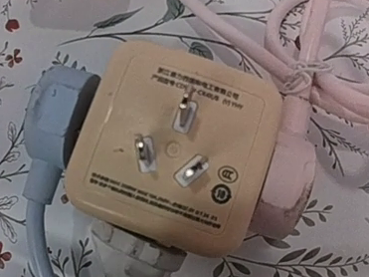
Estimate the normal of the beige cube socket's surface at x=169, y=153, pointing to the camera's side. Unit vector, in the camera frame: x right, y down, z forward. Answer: x=0.01, y=-0.17, z=-0.98
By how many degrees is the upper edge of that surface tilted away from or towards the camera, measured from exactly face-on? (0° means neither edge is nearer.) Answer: Away from the camera by 7°.
